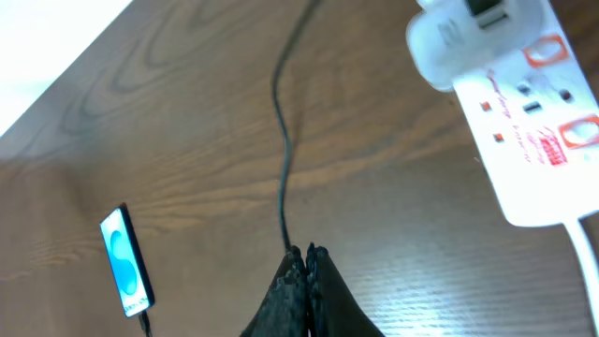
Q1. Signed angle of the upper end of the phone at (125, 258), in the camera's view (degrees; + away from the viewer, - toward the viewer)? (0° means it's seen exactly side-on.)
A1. 9

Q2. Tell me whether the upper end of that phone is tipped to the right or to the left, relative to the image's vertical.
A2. to the left

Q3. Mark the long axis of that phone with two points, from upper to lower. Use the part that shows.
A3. (111, 207) and (141, 312)

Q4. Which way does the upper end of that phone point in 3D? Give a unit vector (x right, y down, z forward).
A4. (-0.40, -0.89, 0.22)

